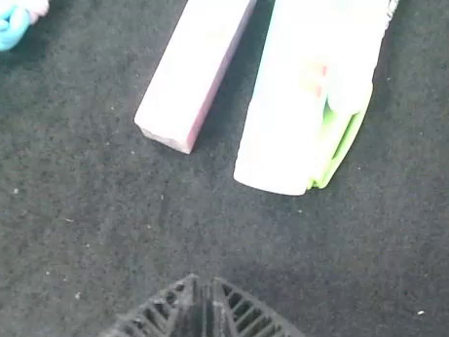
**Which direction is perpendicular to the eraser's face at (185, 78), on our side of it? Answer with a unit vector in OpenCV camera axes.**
(-0.07, -0.20, -0.98)

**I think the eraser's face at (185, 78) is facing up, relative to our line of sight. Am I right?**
Yep

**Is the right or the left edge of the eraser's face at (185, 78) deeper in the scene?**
The left edge

